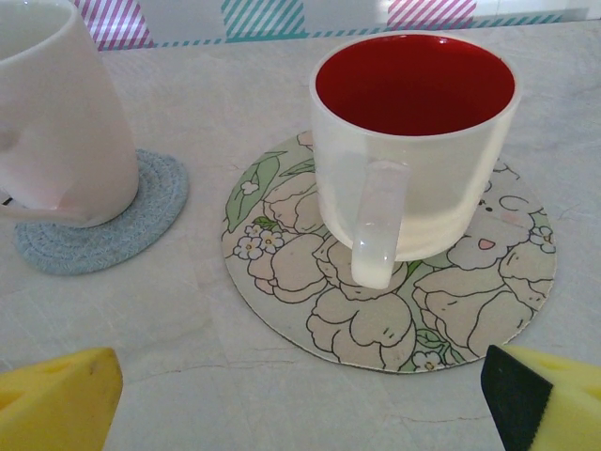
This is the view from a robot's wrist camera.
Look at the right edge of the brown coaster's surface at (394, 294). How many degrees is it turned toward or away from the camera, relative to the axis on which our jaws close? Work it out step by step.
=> Normal (right, down, forward): [-0.08, -0.64, -0.77]
Line between the fingertips: [1.00, -0.01, 0.00]
Result: 4 degrees toward the camera
